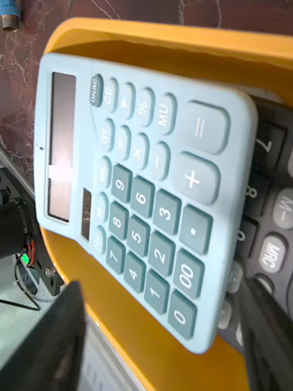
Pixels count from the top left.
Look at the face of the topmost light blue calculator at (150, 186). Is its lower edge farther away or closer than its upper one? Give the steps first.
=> Normal (right, down, forward): x=-0.72, y=0.24, z=-0.66
Result: farther away
